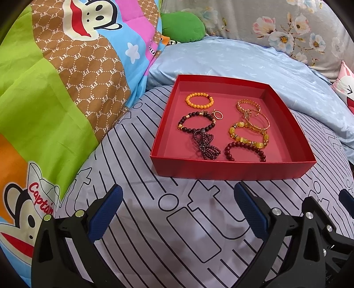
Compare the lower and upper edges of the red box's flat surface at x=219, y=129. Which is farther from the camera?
the upper edge
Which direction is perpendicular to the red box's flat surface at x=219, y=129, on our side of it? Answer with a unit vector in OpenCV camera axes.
[-0.07, -0.64, -0.77]
